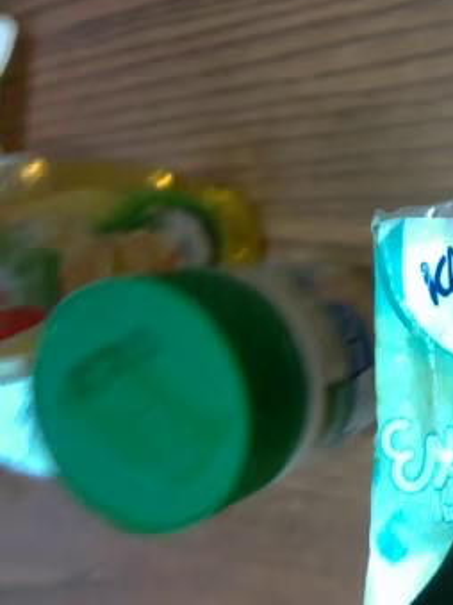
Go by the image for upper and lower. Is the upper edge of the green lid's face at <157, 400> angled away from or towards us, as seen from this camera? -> Towards us
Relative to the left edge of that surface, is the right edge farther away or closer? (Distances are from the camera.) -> Closer
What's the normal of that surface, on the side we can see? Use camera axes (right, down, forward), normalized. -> (-0.66, 0.12, -0.74)
